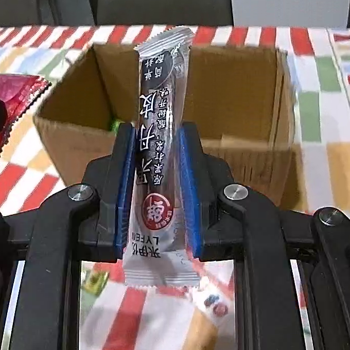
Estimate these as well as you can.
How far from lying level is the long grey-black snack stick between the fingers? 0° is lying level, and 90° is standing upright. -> 34 degrees.
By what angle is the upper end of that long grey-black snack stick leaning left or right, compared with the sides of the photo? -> Right by 3 degrees.
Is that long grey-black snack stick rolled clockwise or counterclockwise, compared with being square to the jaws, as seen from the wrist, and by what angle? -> Clockwise by 3 degrees.
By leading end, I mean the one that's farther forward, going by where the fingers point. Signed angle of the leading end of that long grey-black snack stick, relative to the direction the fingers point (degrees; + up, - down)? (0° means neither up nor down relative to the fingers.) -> 50
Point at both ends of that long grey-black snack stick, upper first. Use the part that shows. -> <164, 26> and <153, 285>
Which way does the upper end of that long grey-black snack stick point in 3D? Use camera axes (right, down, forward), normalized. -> [0.03, -1.00, 0.04]
